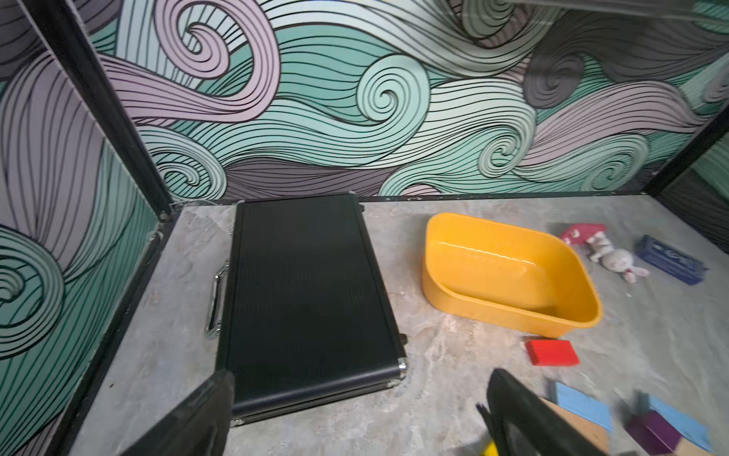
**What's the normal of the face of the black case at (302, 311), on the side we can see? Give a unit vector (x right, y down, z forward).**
(0.10, -0.69, -0.72)

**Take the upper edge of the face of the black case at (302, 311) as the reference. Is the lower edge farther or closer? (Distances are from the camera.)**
Closer

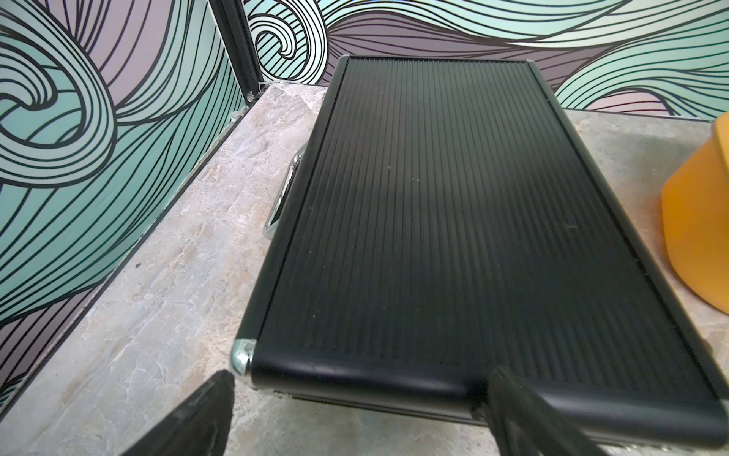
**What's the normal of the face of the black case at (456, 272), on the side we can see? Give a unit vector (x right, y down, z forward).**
(0.00, -0.61, -0.80)

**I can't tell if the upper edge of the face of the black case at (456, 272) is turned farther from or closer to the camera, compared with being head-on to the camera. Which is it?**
Farther from the camera

